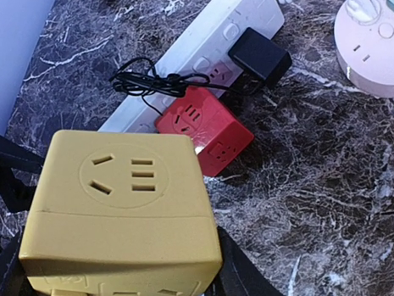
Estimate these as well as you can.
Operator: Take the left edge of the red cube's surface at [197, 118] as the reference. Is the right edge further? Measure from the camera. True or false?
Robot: false
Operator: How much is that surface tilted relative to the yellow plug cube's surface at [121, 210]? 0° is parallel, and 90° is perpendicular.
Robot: 53 degrees
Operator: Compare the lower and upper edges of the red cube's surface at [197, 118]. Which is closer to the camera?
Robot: the lower edge
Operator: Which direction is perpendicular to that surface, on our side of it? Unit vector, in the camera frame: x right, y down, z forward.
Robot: x=-0.46, y=-0.21, z=-0.86
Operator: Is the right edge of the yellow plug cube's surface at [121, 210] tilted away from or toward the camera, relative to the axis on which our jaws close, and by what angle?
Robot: 5 degrees away from the camera
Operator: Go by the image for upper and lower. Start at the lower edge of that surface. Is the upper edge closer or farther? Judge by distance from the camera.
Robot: farther
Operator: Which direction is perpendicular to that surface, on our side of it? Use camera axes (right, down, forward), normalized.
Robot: x=0.22, y=-0.75, z=-0.63
